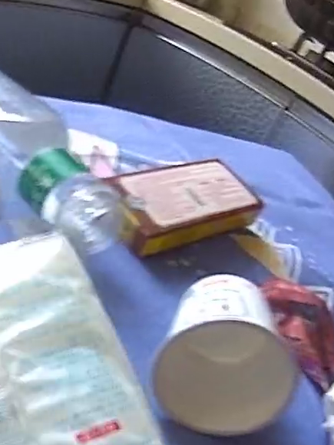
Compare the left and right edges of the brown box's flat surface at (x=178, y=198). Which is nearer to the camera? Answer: Left.
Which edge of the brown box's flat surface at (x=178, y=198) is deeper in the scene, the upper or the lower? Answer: Upper.
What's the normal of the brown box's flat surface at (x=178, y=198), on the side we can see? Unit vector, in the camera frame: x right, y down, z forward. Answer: (0.34, -0.71, -0.62)
